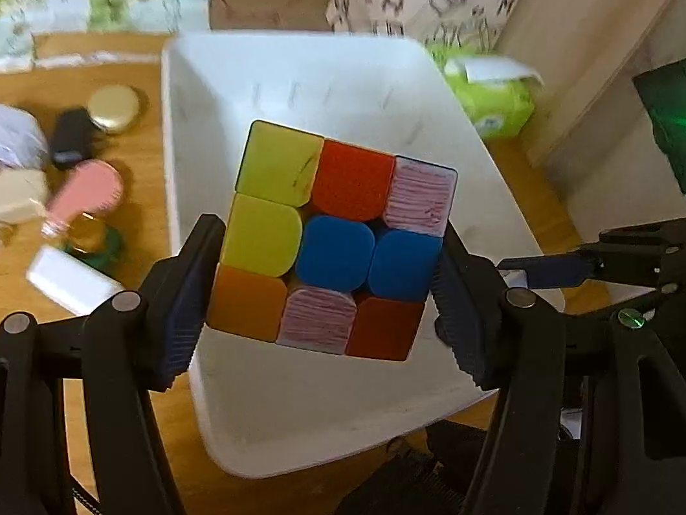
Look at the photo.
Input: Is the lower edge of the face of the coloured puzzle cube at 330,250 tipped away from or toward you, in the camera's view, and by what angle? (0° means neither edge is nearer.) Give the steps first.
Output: Normal (right, down, forward): x=0.18, y=0.18, z=-0.97
Result: Away by 9°
